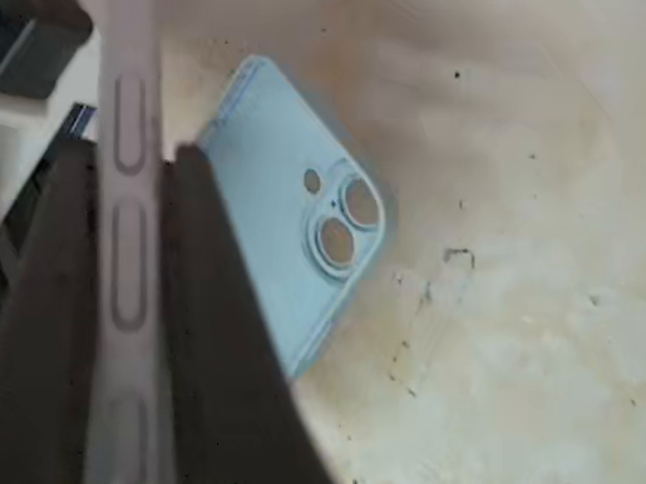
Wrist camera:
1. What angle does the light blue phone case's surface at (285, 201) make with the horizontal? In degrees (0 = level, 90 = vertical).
9 deg
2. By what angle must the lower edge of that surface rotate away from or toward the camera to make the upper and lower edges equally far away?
Turn it toward the camera by 5 deg
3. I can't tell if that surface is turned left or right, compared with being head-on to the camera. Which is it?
Left
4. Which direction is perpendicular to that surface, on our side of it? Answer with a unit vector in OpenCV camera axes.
x=-0.44, y=0.11, z=-0.89
